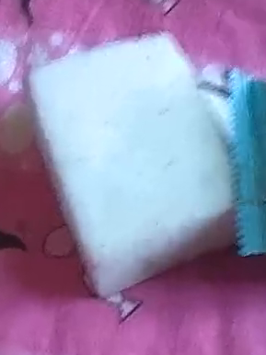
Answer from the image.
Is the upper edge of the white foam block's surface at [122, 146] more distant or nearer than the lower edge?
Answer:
more distant
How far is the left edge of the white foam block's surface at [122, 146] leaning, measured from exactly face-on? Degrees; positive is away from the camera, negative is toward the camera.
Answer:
2
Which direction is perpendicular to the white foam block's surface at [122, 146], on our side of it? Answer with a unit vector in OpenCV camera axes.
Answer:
x=-0.02, y=-0.58, z=-0.81
